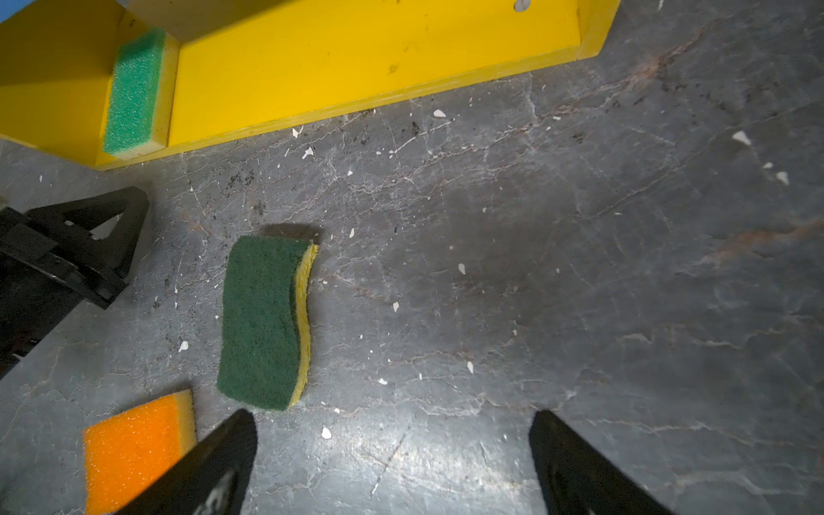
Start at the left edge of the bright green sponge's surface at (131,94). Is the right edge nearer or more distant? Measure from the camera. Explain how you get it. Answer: Normal (right, down, forward): (-0.29, -0.13, -0.95)
Result: Nearer
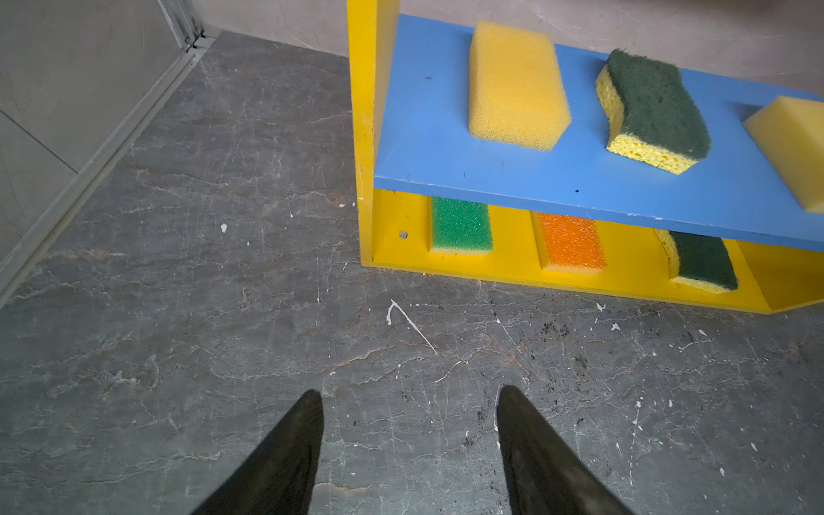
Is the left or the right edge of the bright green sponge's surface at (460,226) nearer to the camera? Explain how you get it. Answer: Normal (right, down, forward): (0.10, -0.40, -0.91)
Result: The left edge
